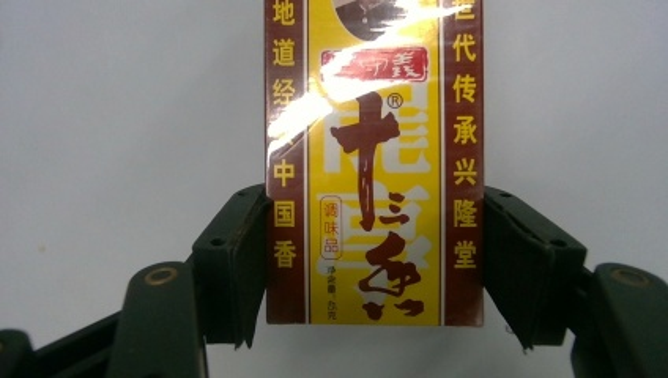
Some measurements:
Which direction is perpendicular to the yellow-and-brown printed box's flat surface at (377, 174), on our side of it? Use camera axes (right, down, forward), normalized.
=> x=-0.06, y=0.03, z=-1.00
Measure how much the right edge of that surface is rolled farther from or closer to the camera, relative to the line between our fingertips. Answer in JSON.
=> {"direction": "closer", "degrees": 3}
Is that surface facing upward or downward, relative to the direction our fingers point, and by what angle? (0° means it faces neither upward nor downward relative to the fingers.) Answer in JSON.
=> {"direction": "up", "degrees": 16}
